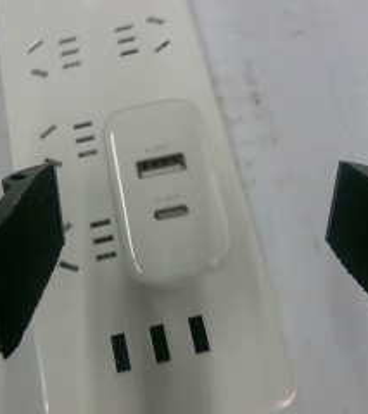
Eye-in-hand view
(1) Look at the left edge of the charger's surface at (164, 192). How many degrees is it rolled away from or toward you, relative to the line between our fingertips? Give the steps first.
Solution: Normal (right, down, forward): (0.02, -0.25, -0.97)
Line between the fingertips: (1.00, 0.01, 0.05)
Result: Away from me by 2°
